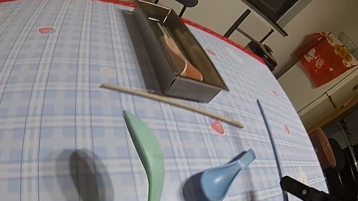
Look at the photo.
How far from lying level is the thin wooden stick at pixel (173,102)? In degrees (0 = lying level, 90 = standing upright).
1°

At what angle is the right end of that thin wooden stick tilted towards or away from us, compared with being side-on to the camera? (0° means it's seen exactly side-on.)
27° away from us

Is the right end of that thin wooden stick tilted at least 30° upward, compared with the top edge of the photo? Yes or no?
no

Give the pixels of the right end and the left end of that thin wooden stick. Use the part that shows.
(243,127) and (100,84)

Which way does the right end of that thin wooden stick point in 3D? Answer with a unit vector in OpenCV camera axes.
(0.87, 0.27, 0.42)

